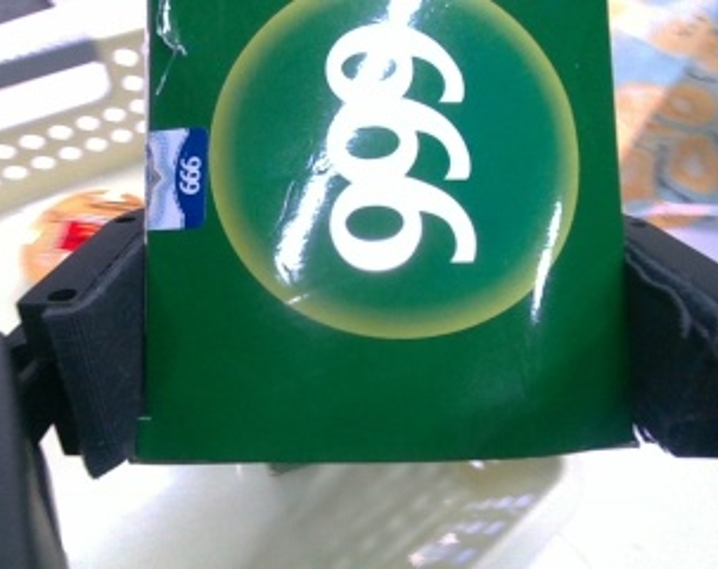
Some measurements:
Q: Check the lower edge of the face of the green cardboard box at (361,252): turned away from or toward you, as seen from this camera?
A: Toward me.
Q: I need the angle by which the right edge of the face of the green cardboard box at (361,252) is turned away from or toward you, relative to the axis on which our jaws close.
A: Away from me by 1°.
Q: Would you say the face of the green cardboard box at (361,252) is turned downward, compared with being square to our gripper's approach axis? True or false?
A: False.
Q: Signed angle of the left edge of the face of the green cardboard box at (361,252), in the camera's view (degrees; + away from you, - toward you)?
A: -3
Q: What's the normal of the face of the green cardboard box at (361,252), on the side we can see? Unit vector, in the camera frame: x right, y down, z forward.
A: (0.05, -0.10, -0.99)
